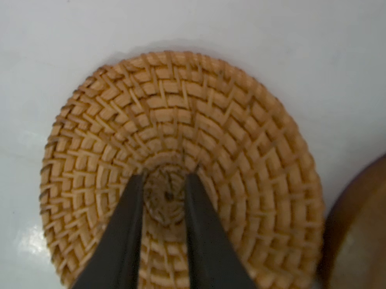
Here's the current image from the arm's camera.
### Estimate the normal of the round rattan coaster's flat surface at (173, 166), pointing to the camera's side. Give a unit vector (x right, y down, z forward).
x=-0.07, y=0.25, z=-0.97

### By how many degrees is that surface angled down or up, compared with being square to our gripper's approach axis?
31° up.

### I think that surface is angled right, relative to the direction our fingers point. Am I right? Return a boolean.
False

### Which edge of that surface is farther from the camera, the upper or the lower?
Lower.

